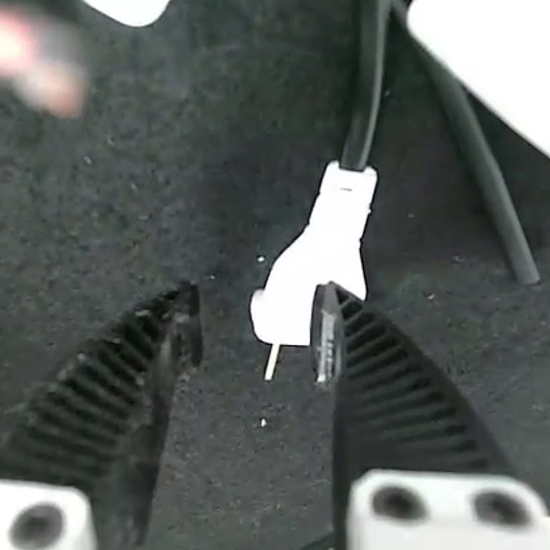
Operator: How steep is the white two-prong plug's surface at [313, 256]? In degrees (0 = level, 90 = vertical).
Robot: 1°
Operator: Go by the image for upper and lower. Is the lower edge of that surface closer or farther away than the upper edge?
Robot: Farther away
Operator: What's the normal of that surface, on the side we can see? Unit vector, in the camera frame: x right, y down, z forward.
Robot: [0.06, 0.70, -0.72]
